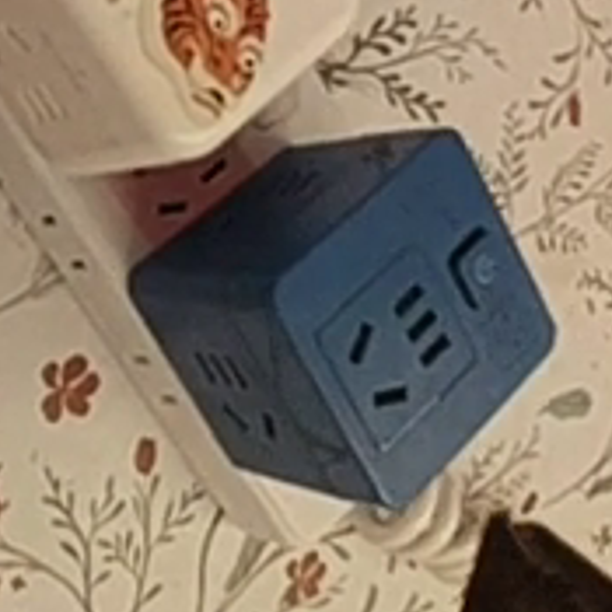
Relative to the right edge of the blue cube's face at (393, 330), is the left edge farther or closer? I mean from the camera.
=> Closer
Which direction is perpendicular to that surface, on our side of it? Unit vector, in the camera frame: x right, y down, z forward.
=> [0.57, 0.05, -0.82]
